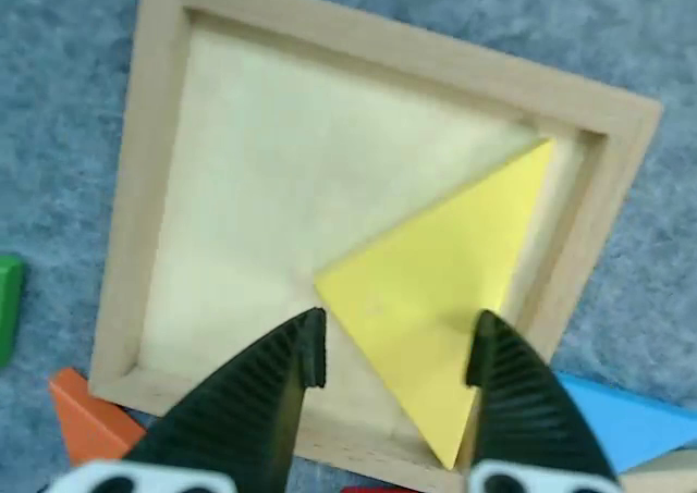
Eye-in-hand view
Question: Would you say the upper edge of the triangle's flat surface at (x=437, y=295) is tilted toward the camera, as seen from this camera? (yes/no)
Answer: Yes.

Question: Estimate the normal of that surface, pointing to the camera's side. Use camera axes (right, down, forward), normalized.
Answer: [-0.14, 0.28, -0.95]

